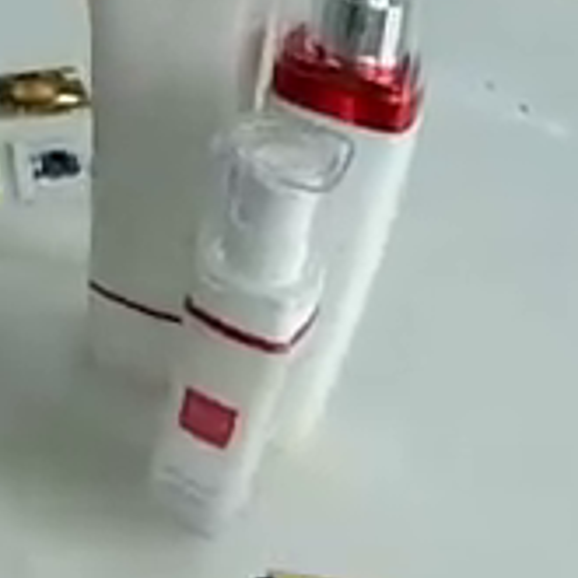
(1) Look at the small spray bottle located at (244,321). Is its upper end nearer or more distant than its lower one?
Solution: nearer
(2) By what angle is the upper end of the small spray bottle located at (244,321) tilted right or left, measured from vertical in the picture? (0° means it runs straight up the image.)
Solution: right by 14 deg
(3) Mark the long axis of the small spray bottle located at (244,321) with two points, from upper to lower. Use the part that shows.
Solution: (285,113) and (184,525)
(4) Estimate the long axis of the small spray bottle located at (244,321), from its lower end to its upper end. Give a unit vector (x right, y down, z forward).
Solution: (0.22, -0.81, -0.54)
